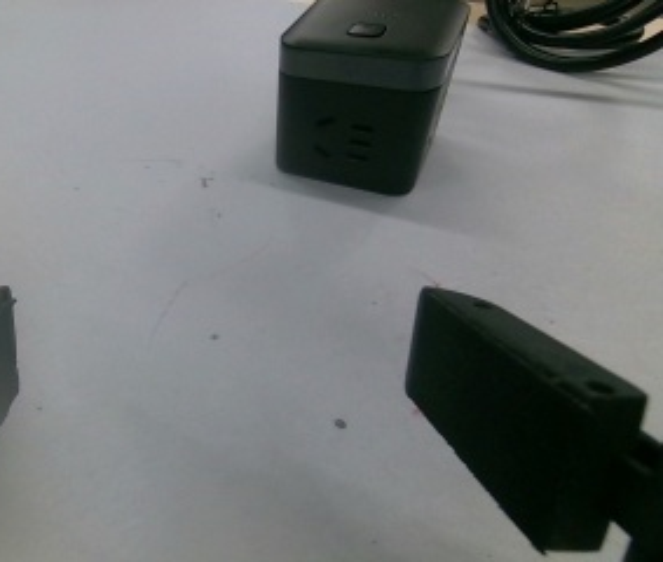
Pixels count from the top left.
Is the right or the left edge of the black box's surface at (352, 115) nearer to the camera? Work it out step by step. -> Normal (right, down, forward): x=-0.30, y=0.65, z=-0.70
Result: right
